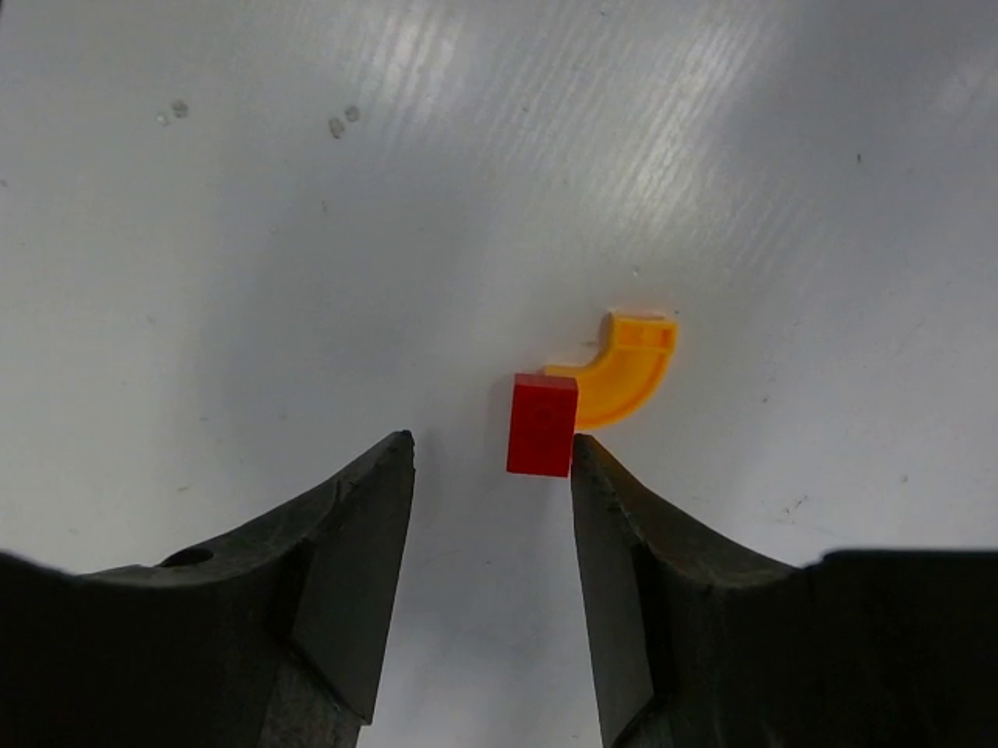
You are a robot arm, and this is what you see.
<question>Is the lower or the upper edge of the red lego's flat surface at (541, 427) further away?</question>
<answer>lower</answer>
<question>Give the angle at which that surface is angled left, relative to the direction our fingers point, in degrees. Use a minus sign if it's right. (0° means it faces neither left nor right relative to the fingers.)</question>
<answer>-4</answer>
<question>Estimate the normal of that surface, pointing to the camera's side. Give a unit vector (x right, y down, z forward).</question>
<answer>(0.02, 0.28, -0.96)</answer>
